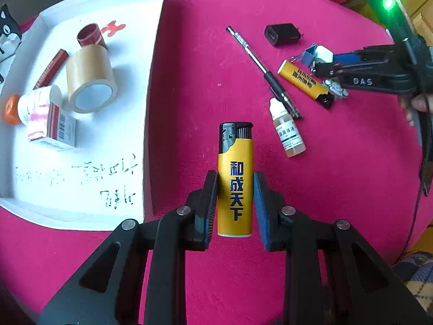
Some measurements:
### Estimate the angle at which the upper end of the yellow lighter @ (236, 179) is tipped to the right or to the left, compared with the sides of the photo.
2 deg to the right.

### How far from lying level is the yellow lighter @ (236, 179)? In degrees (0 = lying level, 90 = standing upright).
1 deg.

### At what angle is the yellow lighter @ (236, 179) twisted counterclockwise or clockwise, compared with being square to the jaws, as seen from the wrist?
3 deg clockwise.

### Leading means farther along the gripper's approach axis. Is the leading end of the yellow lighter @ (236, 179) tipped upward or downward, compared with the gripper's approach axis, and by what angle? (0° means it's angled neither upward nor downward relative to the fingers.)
60 deg upward.

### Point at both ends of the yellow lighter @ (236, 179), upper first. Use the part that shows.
(238, 121) and (233, 236)

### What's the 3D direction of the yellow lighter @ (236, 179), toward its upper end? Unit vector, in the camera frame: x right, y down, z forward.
(0.06, -0.99, 0.10)

